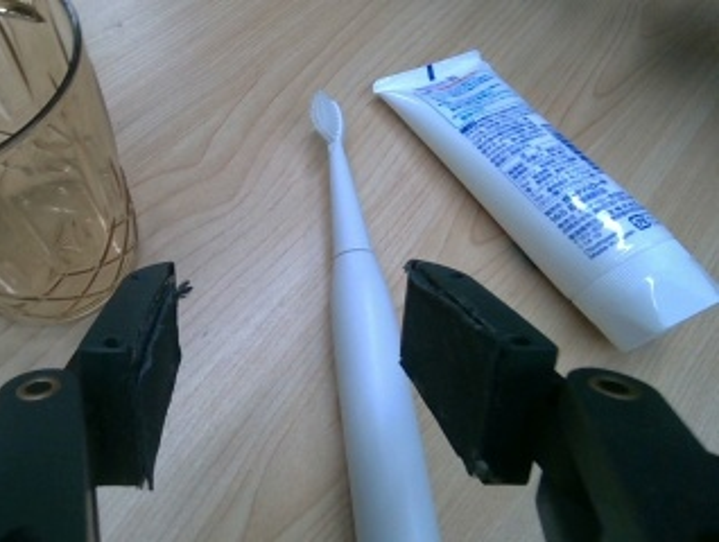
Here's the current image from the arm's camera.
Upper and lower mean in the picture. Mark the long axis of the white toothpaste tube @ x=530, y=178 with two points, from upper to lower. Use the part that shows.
x=405, y=50 and x=674, y=327
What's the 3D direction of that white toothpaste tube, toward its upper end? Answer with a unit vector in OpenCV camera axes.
(-0.46, -0.78, 0.43)
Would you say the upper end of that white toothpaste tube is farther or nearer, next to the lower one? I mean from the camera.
Farther
